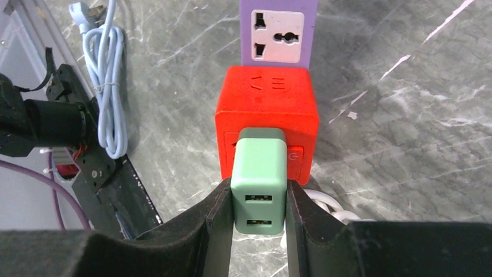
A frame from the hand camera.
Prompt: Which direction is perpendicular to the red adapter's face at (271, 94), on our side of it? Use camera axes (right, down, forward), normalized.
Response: [-0.03, -0.74, -0.67]

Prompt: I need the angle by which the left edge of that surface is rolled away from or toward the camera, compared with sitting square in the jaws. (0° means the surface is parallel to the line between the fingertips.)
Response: 3 deg toward.

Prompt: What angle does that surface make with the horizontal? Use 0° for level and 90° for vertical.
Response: 53 deg.

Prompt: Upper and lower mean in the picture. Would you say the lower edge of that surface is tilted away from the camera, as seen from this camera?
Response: No.

